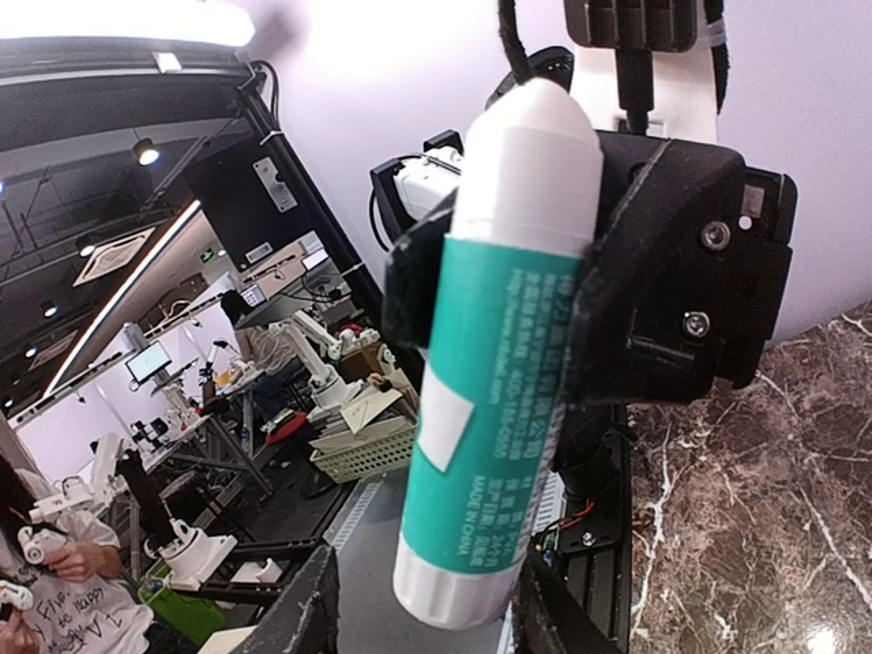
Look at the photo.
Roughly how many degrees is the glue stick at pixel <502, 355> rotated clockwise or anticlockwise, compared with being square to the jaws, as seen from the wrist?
clockwise by 9°
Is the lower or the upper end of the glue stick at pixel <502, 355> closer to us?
the upper end
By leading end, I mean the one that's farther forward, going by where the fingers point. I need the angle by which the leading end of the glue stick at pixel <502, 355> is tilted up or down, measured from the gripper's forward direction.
up by 75°
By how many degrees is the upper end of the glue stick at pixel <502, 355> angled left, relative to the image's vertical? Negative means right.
-10
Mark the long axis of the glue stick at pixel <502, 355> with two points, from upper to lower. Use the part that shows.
<543, 79> and <442, 627>
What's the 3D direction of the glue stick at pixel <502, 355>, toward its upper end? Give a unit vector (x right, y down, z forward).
(0.15, -0.97, -0.18)
